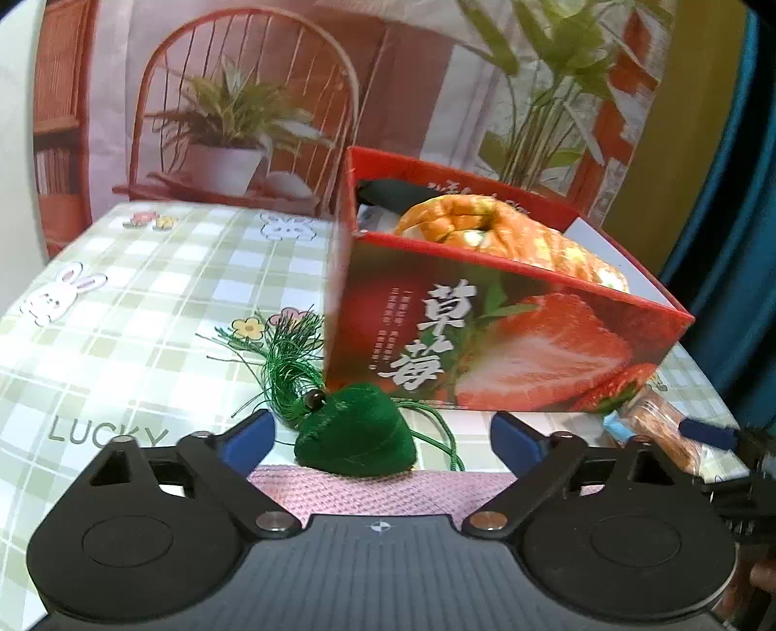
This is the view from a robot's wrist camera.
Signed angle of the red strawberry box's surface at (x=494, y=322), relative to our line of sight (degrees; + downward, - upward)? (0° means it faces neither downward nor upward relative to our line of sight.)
41
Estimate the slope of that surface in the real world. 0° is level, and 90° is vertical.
90 deg
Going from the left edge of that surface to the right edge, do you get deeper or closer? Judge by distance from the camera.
deeper
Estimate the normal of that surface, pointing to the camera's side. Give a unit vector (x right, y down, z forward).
[0.09, 0.61, -0.79]
